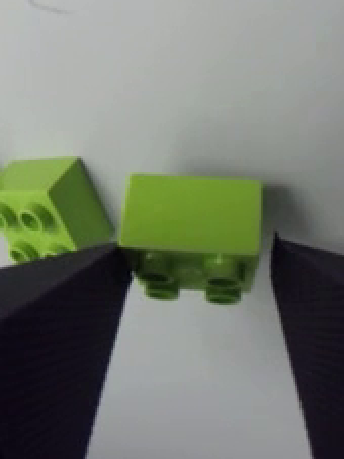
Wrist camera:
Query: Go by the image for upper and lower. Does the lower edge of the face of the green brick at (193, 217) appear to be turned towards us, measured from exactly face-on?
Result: yes
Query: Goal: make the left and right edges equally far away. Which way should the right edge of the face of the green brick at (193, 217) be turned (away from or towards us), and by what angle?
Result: turn it away from us by 2 degrees
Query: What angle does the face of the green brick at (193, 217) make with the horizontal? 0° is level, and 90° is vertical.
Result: 64 degrees
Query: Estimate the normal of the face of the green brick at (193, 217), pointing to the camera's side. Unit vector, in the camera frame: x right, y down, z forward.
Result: [-0.08, -0.33, -0.94]
